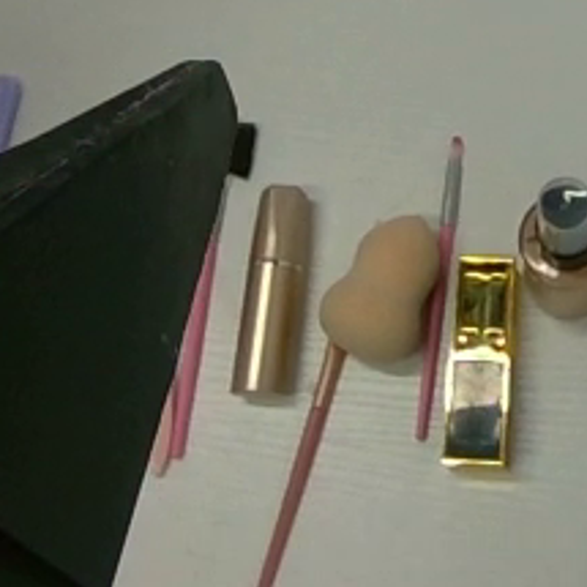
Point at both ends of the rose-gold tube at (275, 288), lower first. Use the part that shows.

(260, 395) and (289, 186)

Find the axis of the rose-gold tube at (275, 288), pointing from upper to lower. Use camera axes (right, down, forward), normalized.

[-0.10, 0.97, -0.20]

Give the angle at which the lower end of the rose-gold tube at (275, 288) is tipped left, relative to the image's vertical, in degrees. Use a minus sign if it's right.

8

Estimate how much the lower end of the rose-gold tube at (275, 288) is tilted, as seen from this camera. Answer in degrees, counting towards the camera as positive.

12

